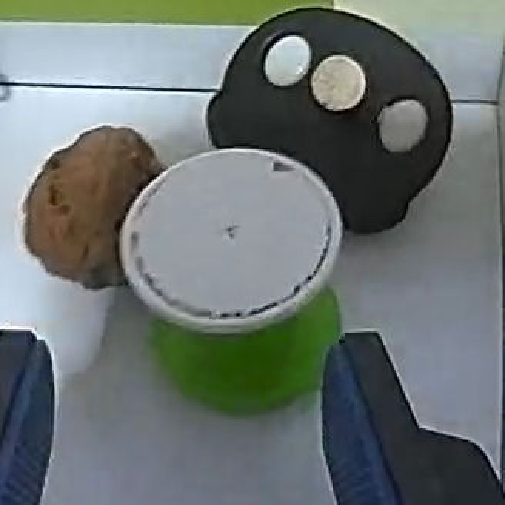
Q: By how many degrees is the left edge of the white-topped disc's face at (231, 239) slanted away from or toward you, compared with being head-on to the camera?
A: away from me by 7°
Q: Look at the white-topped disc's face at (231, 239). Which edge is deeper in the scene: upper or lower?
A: the upper edge
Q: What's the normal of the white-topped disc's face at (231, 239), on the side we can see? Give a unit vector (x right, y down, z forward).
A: (-0.08, -0.54, -0.84)
